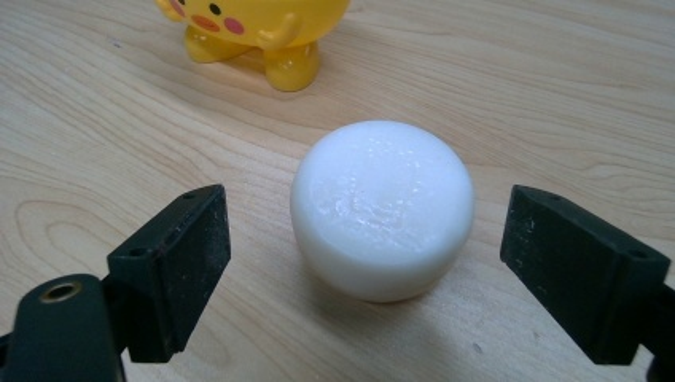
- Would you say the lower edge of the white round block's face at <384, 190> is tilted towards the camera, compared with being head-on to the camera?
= Yes
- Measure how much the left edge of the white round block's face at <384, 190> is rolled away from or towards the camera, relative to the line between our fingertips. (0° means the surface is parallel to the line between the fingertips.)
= 1° away
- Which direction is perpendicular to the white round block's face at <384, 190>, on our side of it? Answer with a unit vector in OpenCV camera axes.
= (-0.02, -0.51, -0.86)
